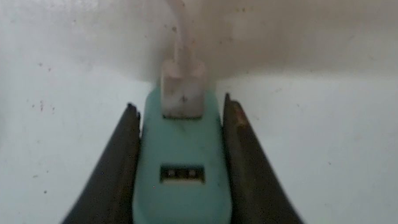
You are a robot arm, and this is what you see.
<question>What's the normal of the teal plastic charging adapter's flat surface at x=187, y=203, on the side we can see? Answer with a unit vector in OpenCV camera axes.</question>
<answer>x=0.09, y=-0.64, z=-0.76</answer>
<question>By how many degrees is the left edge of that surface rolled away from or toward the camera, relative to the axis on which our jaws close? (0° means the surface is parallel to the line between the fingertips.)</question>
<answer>Toward the camera by 3 degrees</answer>
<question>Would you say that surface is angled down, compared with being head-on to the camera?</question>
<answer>No</answer>
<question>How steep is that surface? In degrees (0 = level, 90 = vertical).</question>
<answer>89 degrees</answer>
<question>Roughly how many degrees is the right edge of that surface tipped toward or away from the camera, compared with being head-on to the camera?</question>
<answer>Away from the camera by 4 degrees</answer>
